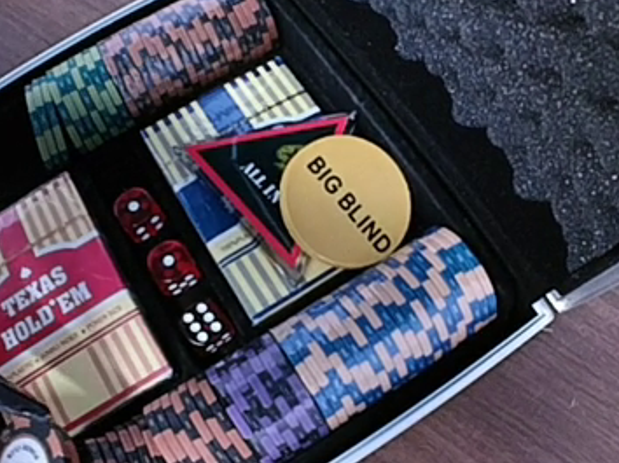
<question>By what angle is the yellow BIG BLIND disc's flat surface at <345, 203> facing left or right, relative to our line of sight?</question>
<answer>right by 19 deg</answer>
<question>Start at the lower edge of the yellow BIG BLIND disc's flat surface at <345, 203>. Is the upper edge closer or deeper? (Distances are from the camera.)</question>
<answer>deeper</answer>
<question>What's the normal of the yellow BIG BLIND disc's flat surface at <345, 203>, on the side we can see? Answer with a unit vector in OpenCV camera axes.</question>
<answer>[0.26, -0.19, -0.95]</answer>
